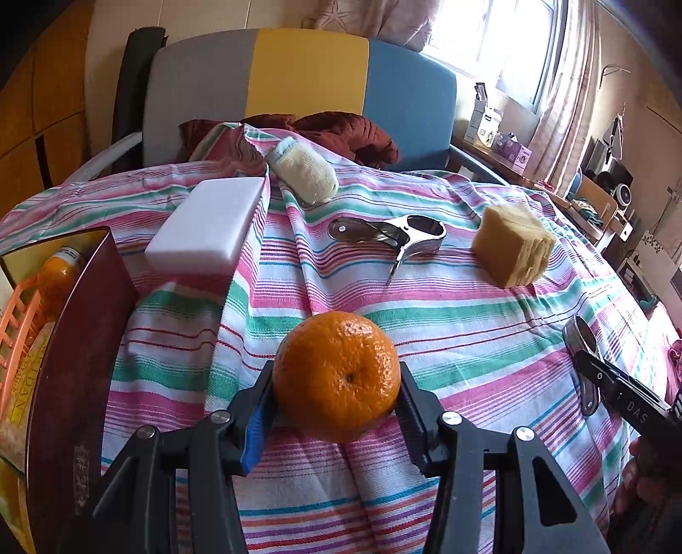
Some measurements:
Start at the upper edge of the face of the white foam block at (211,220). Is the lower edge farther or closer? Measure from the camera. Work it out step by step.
Normal (right, down, forward): x=0.12, y=-0.70, z=-0.70
Result: closer
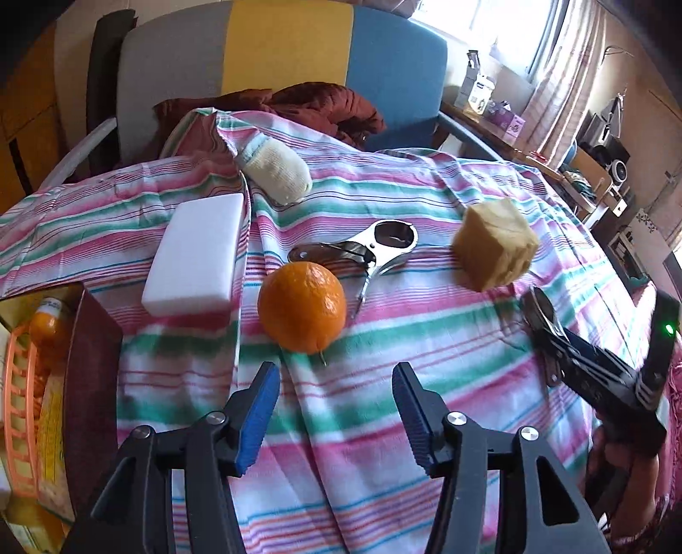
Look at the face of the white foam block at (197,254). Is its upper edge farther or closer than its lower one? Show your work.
Normal (right, down, forward): x=0.12, y=-0.60, z=-0.79
Result: farther
